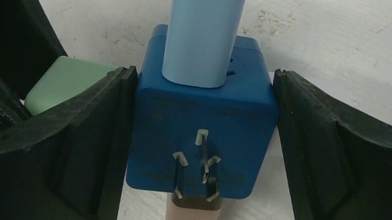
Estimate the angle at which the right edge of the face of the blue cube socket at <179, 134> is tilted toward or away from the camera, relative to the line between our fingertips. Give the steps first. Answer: Normal (right, down, forward): x=-0.03, y=0.58, z=-0.81
Line between the fingertips: x=1.00, y=0.01, z=-0.04
Result: away by 1°
